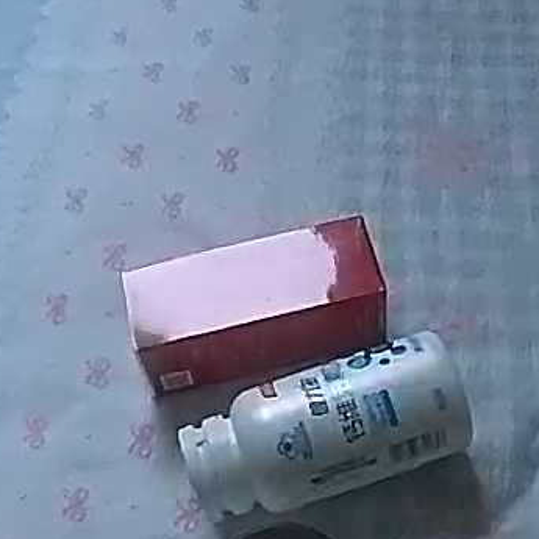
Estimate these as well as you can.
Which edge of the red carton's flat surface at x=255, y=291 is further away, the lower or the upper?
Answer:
the upper edge
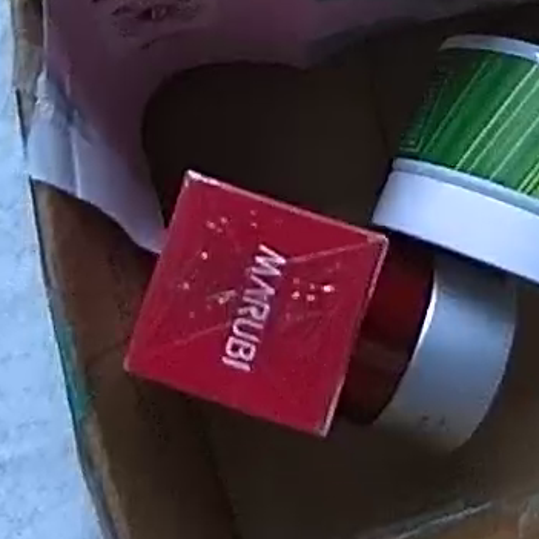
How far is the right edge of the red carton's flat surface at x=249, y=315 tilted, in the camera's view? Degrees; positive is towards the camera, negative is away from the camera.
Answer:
0
